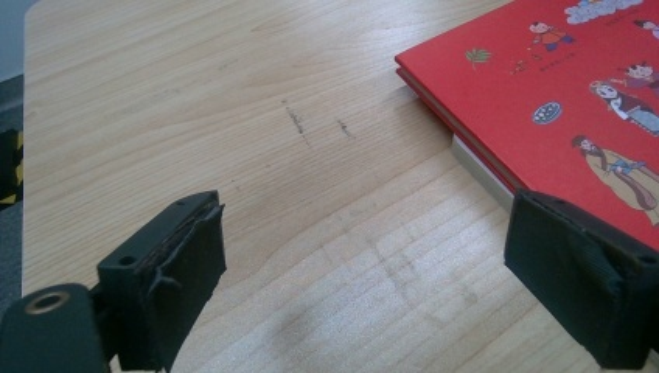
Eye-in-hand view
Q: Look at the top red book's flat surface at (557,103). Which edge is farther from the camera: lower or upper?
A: upper
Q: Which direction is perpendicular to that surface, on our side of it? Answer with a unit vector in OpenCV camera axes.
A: (-0.16, -0.51, -0.84)
